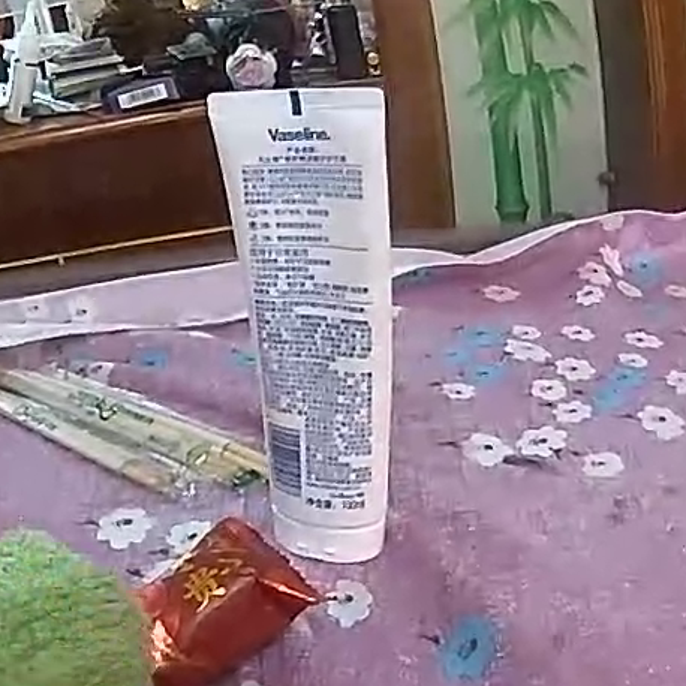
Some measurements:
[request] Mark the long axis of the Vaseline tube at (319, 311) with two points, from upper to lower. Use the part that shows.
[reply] (285, 60) and (333, 564)
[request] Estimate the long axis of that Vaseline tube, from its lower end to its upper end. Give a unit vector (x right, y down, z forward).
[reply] (-0.06, -0.96, -0.28)
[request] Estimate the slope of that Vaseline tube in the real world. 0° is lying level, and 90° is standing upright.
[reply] 82 degrees
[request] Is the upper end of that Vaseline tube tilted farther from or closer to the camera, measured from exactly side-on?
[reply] closer
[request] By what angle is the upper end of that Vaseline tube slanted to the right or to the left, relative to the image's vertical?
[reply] 5 degrees left
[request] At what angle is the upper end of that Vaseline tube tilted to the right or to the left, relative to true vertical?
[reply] 1 degree left
